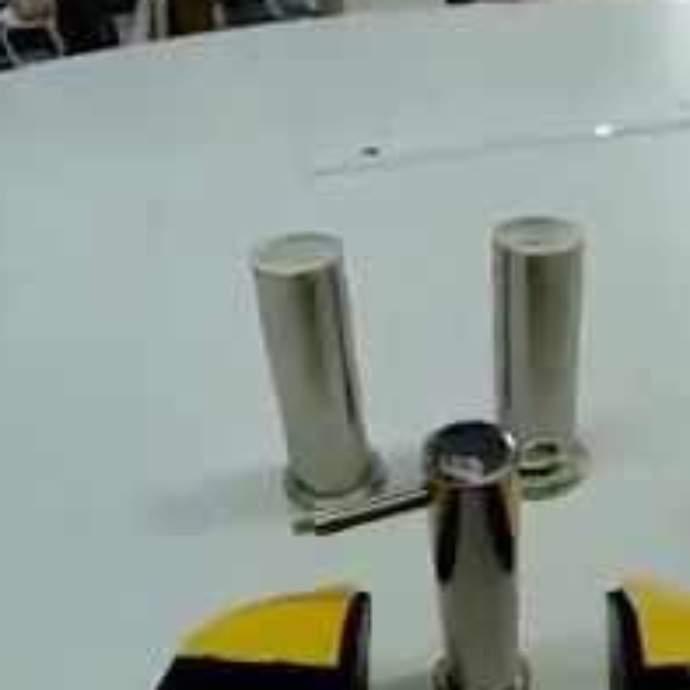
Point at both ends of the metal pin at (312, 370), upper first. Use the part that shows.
(292, 235) and (335, 504)

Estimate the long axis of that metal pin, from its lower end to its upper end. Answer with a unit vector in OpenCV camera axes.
(-0.10, -0.84, -0.53)

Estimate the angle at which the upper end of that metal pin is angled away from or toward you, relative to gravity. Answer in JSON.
{"direction": "away", "degrees": 1}

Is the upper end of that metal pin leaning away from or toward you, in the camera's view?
toward

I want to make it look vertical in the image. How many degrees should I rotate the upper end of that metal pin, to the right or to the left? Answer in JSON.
{"turn": "right", "degrees": 9}

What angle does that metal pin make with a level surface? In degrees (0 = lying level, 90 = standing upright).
89 deg

